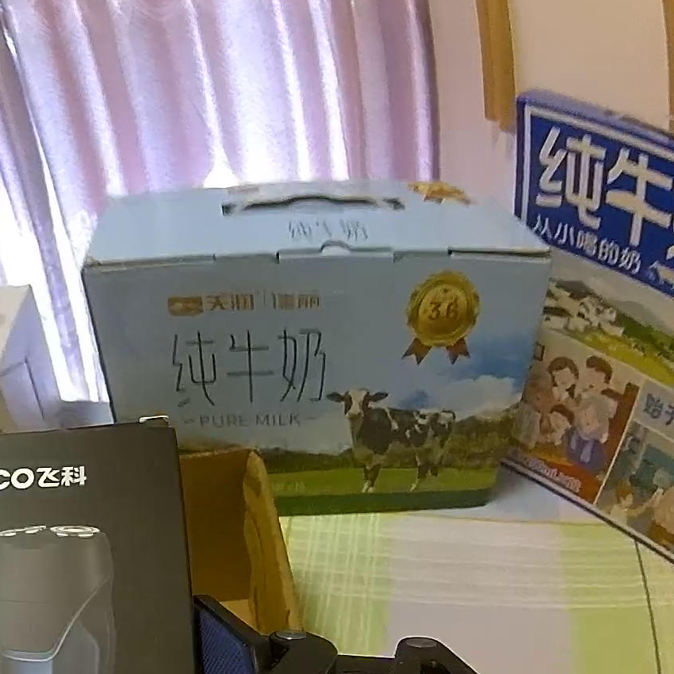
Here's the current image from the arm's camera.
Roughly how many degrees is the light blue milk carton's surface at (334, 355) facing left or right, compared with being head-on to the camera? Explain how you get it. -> Normal (right, down, forward): [0.18, 0.52, -0.83]
Result: Right by 12°.
